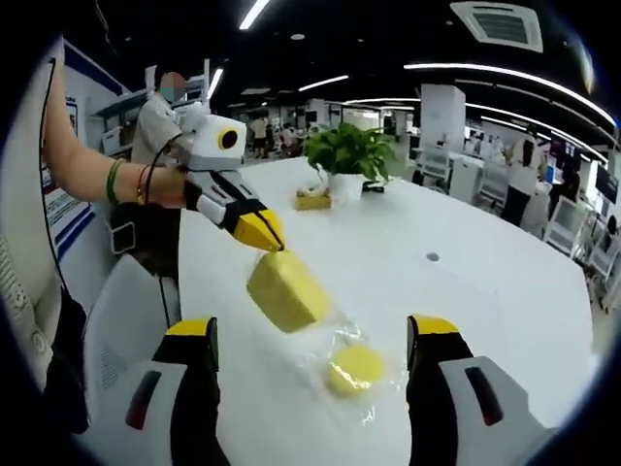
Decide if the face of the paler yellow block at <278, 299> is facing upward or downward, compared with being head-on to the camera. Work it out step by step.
Normal (right, down, forward): (-0.53, 0.15, -0.84)
Result: Down

